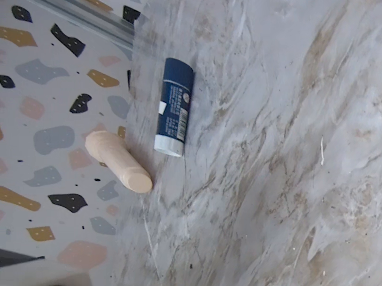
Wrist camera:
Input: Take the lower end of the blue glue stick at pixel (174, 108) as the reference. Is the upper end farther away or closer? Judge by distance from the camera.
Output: farther away
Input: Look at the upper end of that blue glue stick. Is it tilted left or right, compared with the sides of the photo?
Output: right
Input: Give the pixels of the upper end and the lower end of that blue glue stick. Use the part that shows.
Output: (181, 60) and (167, 154)
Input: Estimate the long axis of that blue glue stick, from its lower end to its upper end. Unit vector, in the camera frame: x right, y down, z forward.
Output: [0.22, -0.96, 0.19]
